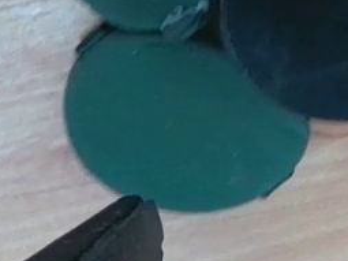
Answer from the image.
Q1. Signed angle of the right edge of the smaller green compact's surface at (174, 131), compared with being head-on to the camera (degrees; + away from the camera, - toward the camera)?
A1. -9

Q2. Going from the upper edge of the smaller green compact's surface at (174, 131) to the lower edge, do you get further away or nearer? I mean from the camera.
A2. further away

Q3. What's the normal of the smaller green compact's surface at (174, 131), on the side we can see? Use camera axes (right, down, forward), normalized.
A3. x=-0.12, y=0.60, z=-0.79

